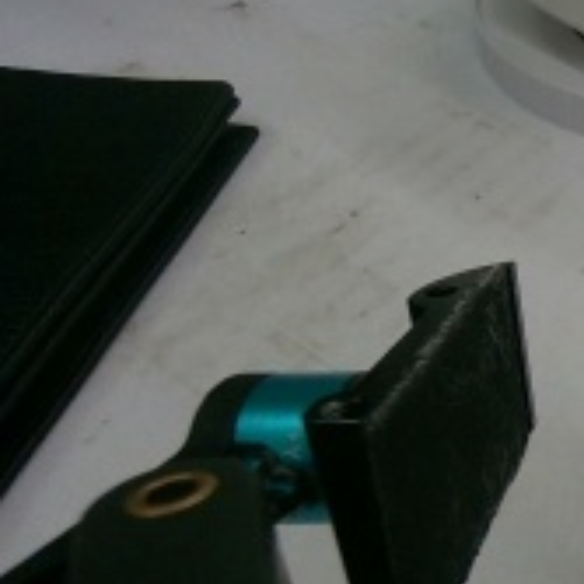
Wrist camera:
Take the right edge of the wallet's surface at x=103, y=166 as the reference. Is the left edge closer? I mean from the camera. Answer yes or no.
no
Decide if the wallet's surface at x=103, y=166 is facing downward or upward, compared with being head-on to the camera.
upward
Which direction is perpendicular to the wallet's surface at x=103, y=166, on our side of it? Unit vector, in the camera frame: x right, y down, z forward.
x=-0.33, y=-0.69, z=-0.65
